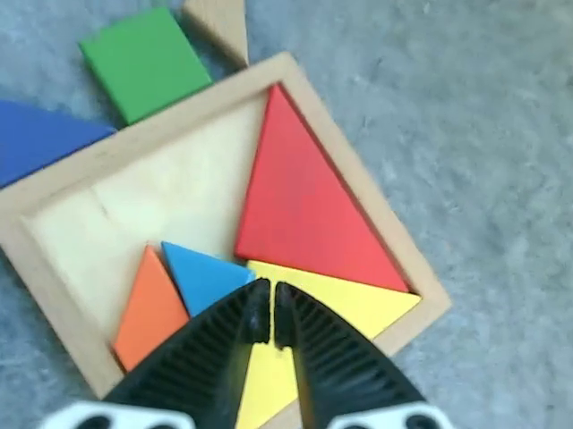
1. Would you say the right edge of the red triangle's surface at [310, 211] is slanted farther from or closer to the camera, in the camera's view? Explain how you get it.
Normal (right, down, forward): (0.21, -0.16, -0.97)
Result: farther from the camera
